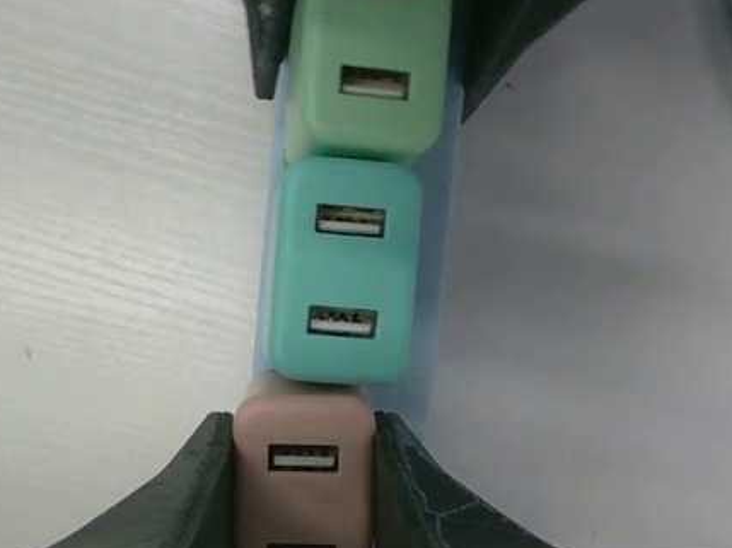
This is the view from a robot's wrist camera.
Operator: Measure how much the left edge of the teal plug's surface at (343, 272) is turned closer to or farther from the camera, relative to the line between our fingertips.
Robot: closer by 4 degrees
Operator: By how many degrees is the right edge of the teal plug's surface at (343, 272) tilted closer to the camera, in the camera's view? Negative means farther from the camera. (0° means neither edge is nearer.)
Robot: -7
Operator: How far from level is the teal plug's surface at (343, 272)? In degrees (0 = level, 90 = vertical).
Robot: 11 degrees
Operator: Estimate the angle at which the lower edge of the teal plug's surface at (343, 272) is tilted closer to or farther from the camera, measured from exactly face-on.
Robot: closer by 3 degrees
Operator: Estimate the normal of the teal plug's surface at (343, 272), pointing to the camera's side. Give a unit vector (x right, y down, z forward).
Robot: [0.15, -0.05, -0.99]
